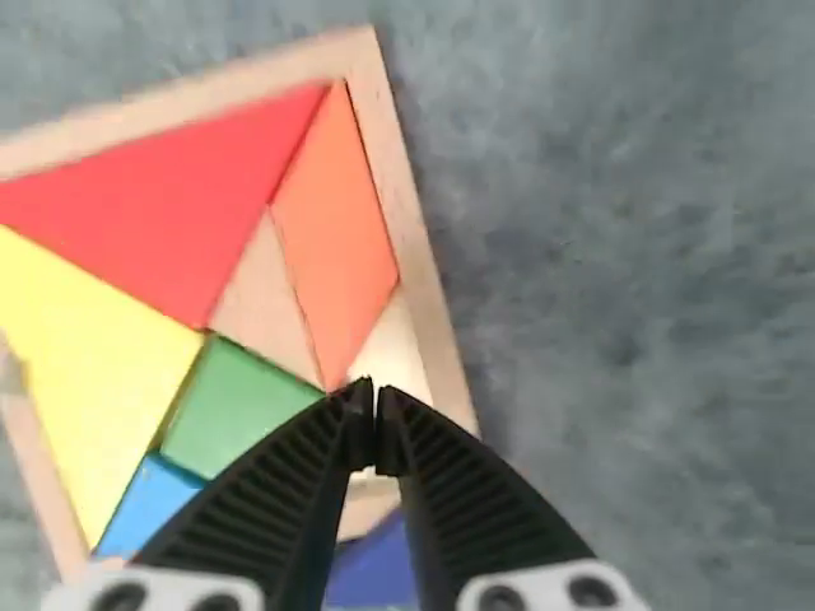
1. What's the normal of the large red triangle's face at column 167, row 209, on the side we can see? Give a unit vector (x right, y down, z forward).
x=-0.08, y=0.11, z=-0.99
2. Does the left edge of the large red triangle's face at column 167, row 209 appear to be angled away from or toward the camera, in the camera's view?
away
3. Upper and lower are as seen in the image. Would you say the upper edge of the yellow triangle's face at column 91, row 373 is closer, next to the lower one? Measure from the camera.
yep
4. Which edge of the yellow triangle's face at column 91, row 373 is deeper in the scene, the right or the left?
the left edge
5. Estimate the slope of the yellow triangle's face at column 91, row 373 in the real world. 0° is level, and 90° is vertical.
1°
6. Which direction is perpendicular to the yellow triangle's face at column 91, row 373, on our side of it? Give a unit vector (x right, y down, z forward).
x=-0.10, y=0.15, z=-0.98
